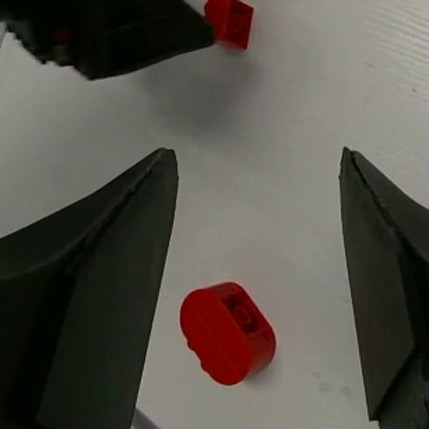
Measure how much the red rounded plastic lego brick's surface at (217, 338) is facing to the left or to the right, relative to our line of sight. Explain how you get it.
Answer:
Normal (right, down, forward): [-0.57, 0.05, -0.82]
Result: 35 degrees left.
